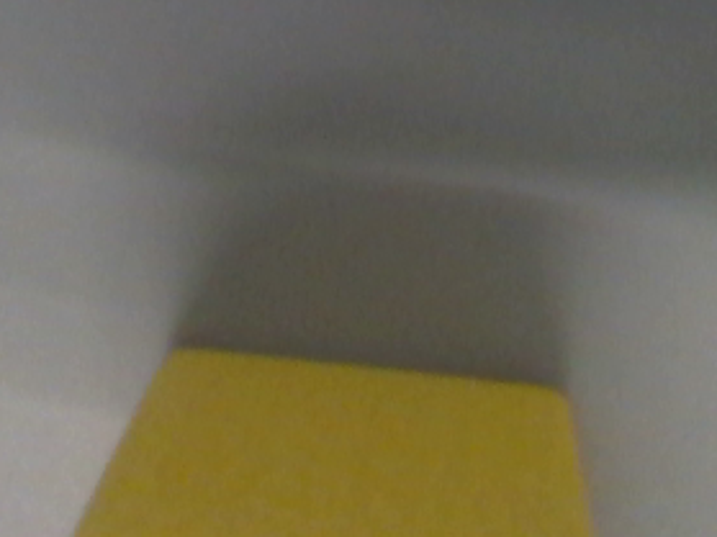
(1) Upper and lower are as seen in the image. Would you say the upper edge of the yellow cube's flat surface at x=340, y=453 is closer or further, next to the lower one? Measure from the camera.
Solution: further
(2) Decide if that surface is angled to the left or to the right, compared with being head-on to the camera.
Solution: to the right
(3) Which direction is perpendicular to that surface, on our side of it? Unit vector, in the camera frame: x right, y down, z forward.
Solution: (0.08, -0.94, -0.34)
